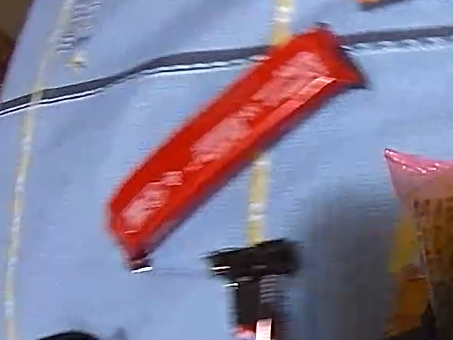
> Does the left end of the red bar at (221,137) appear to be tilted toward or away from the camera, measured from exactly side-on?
away
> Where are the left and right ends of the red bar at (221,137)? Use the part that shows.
(110,241) and (343,45)
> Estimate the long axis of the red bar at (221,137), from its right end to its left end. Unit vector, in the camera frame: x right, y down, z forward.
[-0.77, 0.59, 0.24]
